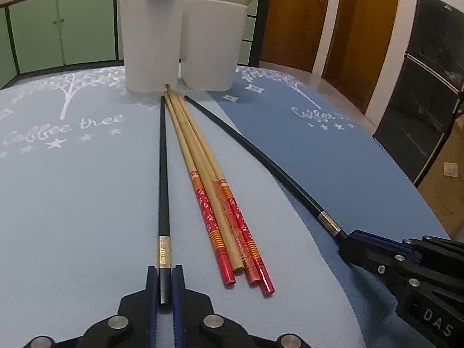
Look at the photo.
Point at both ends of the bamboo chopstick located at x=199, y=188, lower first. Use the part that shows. x=230, y=285 and x=164, y=92
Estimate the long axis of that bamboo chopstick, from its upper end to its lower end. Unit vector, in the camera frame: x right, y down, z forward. x=0.33, y=0.67, z=-0.67
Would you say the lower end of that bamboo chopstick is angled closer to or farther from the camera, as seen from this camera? closer
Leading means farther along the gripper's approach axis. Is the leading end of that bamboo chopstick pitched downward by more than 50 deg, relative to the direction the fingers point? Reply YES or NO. NO
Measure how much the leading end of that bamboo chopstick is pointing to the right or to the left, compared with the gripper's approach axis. left by 10 deg
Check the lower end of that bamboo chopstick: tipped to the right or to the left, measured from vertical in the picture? right
